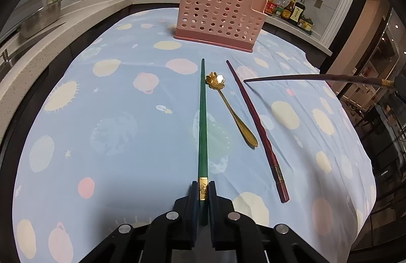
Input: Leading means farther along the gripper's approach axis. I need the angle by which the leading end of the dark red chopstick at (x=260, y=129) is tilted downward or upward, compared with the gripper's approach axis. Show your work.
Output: Ends: upper (x=226, y=60); lower (x=285, y=202)
Axis, lower to upper (right, down, forward): [-0.16, -0.81, 0.56]
Fingers: [-0.01, -0.18, 0.98]
Result: up by 45 deg
